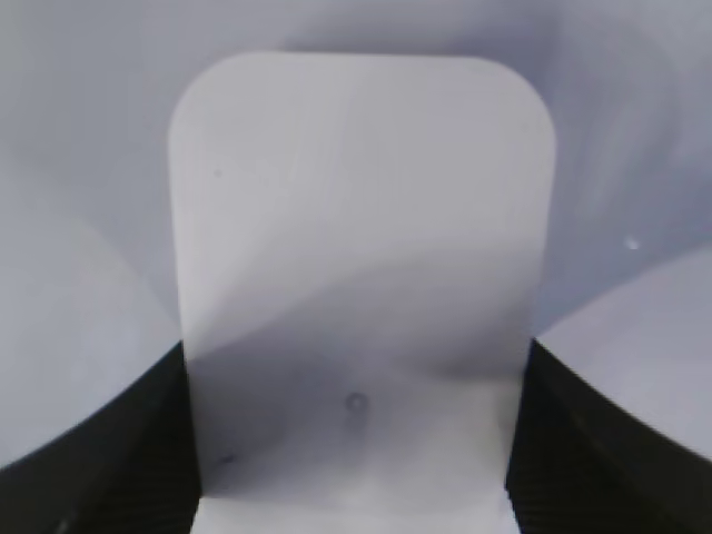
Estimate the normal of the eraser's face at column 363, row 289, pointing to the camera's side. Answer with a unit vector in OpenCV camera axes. [0.00, 0.37, -0.93]
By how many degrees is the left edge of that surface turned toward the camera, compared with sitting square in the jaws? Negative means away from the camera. -1
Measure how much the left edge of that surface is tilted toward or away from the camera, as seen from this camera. toward by 1 degree
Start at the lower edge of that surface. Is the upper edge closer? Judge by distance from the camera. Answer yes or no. yes
